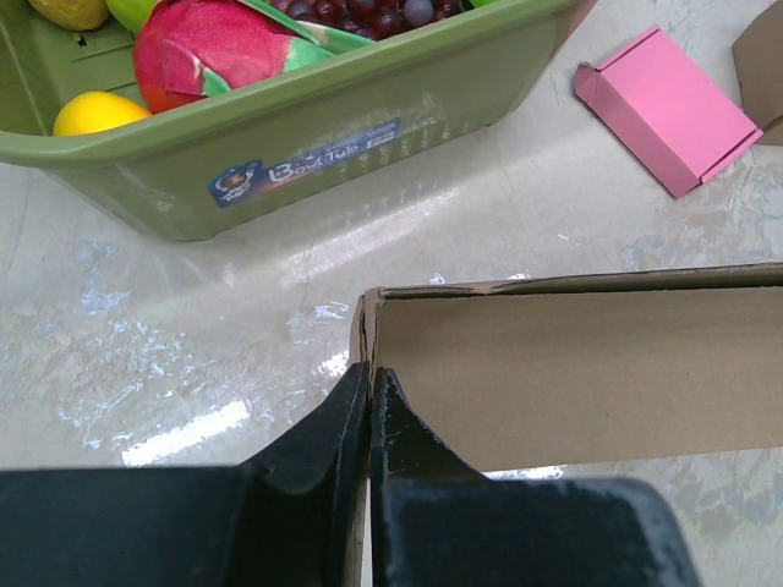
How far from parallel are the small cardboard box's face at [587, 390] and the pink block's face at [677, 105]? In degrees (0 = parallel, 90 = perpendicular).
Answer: 10 deg
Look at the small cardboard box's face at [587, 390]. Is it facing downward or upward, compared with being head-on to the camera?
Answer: Up
